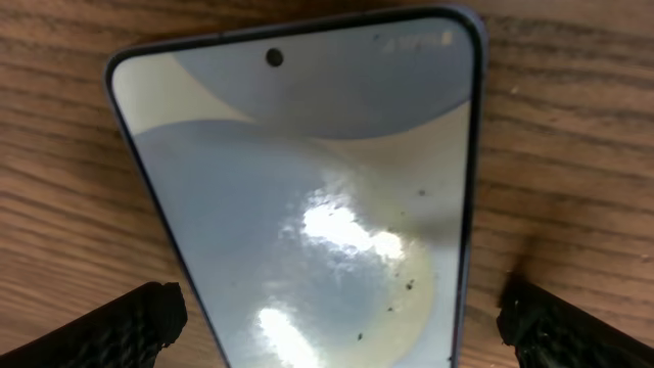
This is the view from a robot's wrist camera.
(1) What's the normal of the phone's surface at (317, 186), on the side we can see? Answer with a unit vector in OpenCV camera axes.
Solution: x=-0.08, y=0.46, z=-0.88
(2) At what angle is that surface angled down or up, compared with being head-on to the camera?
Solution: down by 28°
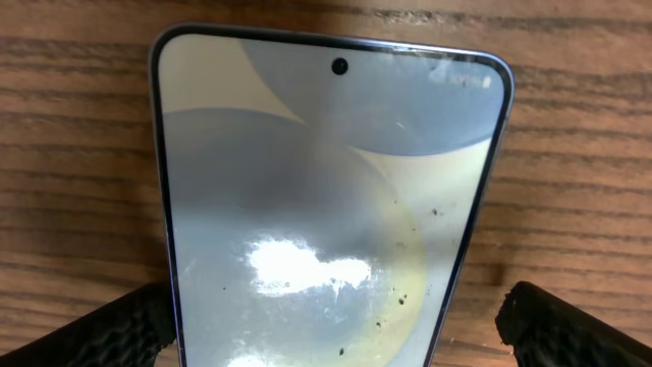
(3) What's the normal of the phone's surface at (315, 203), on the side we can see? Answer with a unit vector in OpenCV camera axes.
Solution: x=0.07, y=0.38, z=-0.92
